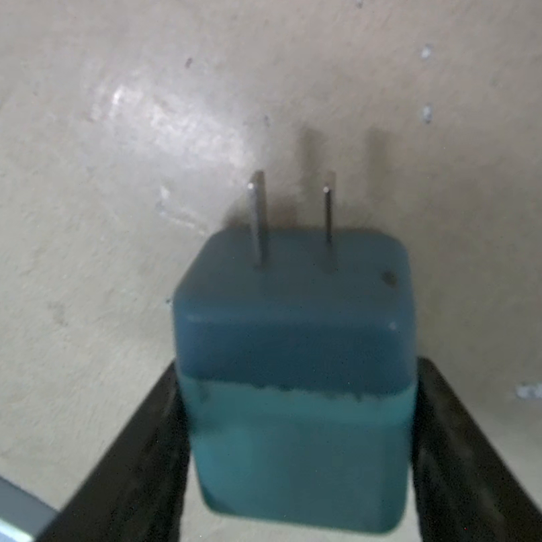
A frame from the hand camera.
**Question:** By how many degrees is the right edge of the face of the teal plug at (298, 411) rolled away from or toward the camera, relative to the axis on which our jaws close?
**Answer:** Toward by 8°.

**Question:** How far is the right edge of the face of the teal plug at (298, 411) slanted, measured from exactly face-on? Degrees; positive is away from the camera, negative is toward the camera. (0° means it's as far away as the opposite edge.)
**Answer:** -10

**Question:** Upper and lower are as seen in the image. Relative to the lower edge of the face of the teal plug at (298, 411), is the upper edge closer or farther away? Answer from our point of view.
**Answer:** Closer.

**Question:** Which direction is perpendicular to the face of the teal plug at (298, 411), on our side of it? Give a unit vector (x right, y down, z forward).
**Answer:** x=-0.19, y=0.48, z=-0.86

